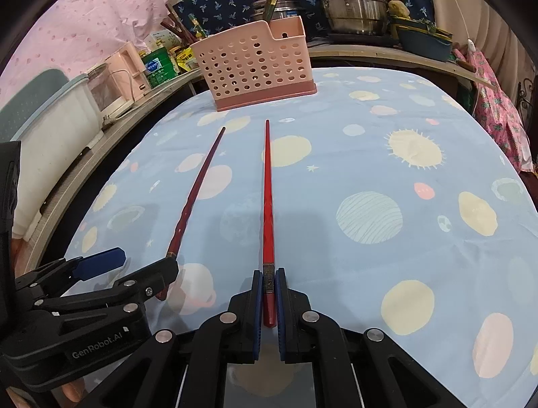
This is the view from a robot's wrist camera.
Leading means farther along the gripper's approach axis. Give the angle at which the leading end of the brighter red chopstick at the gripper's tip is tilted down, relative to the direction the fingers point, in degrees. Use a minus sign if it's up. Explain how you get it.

Ends: upper 267,119; lower 269,327
Axis, lower to upper (right, down, forward): [-0.01, -0.74, 0.68]
Fingers: [0.00, -0.15, 0.99]
Result: -38

